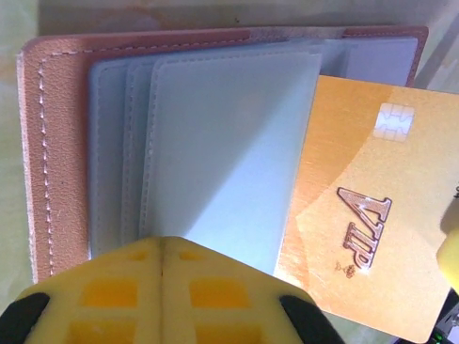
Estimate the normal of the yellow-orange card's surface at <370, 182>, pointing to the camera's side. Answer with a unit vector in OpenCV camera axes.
[-0.26, 0.34, -0.90]

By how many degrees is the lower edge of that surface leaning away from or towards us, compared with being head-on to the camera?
21° away.

